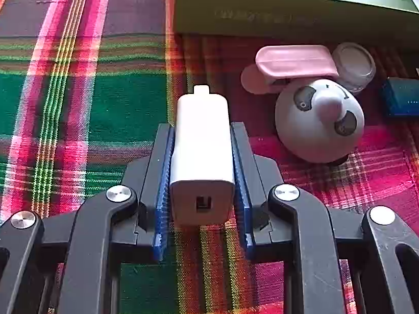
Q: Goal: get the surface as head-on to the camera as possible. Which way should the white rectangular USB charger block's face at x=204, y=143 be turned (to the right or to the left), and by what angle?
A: Turn it left by 2°.
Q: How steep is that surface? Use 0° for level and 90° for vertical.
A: 20°.
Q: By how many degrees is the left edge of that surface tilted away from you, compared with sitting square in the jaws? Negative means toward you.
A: 0
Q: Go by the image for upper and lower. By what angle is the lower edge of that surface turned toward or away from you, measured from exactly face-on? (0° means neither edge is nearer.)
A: Toward by 43°.
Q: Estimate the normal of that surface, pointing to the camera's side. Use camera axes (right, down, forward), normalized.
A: (0.03, -0.65, -0.76)
